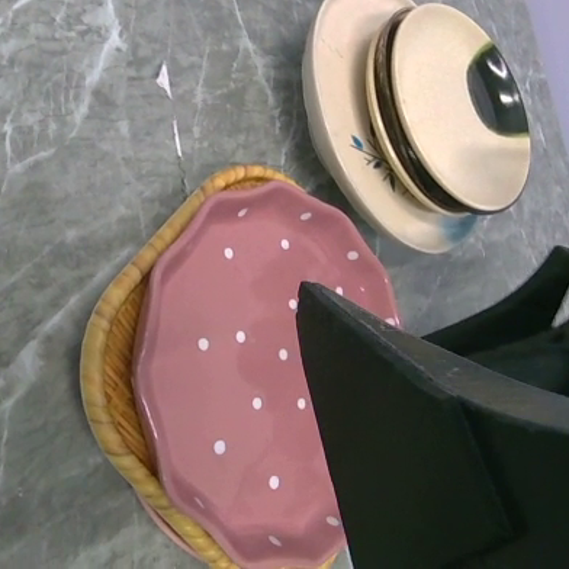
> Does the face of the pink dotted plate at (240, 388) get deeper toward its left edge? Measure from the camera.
nope
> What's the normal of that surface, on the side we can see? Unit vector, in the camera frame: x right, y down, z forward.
x=0.72, y=-0.12, z=-0.69
